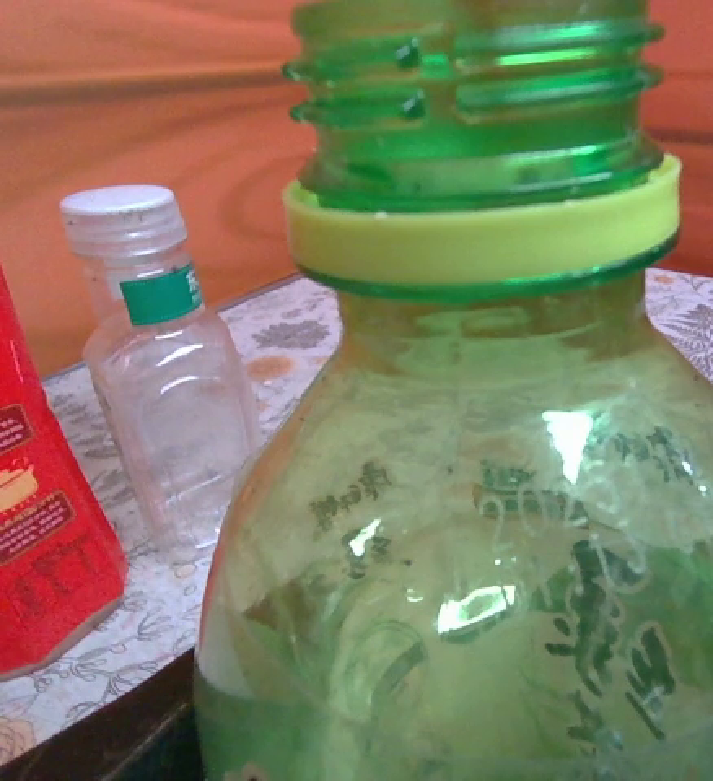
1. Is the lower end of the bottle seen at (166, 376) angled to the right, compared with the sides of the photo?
yes
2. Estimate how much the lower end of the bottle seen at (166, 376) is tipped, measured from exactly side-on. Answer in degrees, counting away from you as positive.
21
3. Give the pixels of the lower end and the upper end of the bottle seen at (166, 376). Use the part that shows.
(208, 555) and (122, 186)
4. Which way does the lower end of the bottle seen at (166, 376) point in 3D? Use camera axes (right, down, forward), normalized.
(0.09, 0.92, 0.39)
